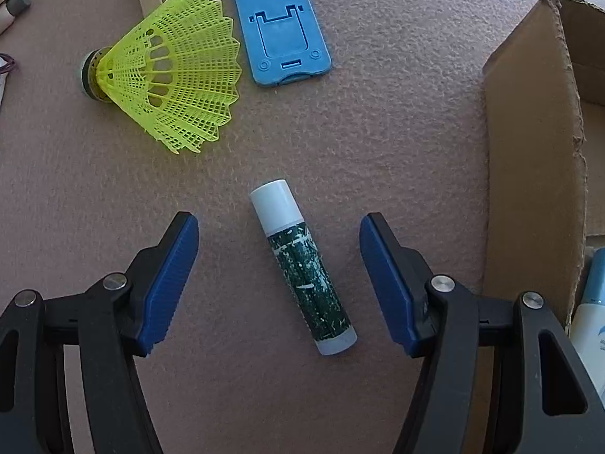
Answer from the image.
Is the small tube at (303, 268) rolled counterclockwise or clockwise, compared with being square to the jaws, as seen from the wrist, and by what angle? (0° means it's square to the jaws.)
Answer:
27° counterclockwise.
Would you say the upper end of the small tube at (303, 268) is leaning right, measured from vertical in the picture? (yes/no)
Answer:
No.
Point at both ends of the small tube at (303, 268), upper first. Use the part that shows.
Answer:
(266, 183) and (340, 351)
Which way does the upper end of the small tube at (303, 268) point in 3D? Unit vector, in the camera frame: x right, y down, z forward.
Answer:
[-0.40, -0.92, 0.04]
